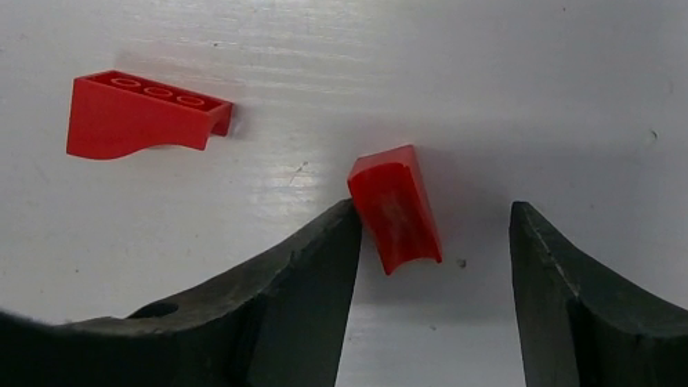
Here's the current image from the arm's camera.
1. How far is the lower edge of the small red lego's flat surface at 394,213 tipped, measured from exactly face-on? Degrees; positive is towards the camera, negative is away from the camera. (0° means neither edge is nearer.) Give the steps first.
Normal (right, down, forward): x=-0.13, y=0.51, z=-0.85
Result: -33
